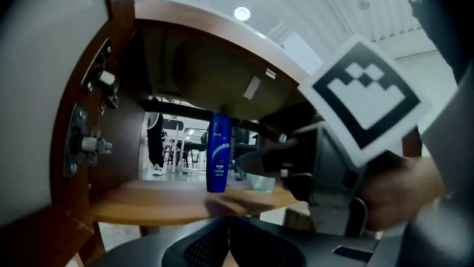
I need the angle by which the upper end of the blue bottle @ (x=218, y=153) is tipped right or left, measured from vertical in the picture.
4° right

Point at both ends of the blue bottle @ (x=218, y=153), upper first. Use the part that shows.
(x=221, y=114) and (x=215, y=192)

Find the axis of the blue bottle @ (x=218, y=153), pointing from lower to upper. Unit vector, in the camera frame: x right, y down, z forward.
[0.06, -0.98, 0.21]

